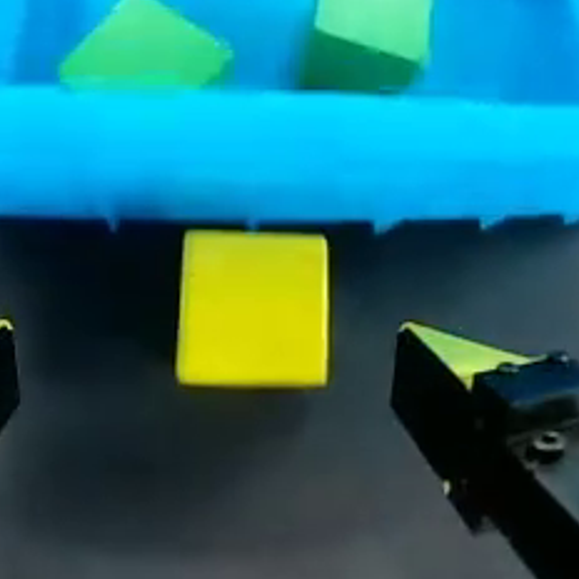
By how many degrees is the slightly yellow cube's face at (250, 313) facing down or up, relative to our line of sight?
3° up

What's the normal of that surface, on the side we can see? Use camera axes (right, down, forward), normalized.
x=0.20, y=-0.10, z=-0.97

